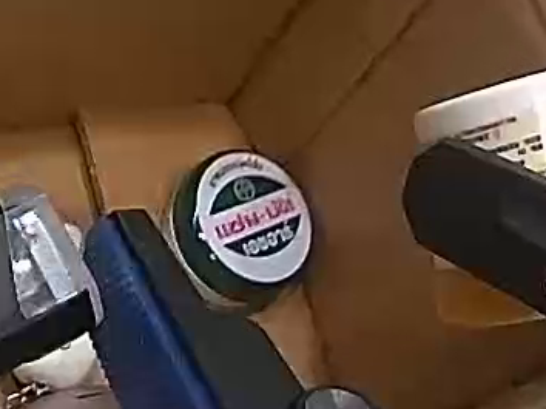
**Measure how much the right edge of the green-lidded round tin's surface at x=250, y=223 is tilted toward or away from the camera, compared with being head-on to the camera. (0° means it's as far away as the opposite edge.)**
34° away from the camera

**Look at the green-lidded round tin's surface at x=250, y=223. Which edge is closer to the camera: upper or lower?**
the lower edge

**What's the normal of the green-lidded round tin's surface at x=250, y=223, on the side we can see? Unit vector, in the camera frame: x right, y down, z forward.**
x=0.53, y=-0.36, z=-0.76

